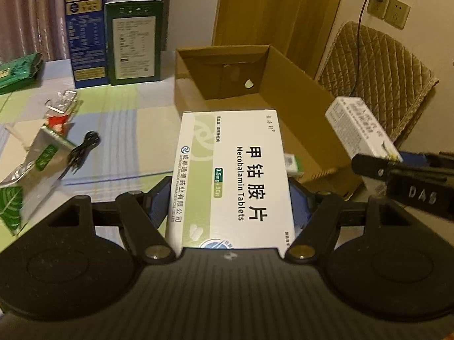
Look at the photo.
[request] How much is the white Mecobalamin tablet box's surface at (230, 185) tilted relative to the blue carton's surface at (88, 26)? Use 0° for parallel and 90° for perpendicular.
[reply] 87 deg
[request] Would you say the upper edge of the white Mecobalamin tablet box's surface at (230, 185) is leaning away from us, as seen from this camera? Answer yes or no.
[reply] Yes
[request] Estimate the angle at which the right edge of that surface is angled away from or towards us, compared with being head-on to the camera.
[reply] 1 deg towards us
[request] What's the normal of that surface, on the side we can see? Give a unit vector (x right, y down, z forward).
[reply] x=-0.03, y=-0.53, z=-0.85
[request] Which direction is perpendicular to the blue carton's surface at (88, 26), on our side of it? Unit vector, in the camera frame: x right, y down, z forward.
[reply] x=0.38, y=0.75, z=-0.55
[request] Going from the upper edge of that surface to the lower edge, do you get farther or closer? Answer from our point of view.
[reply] Farther
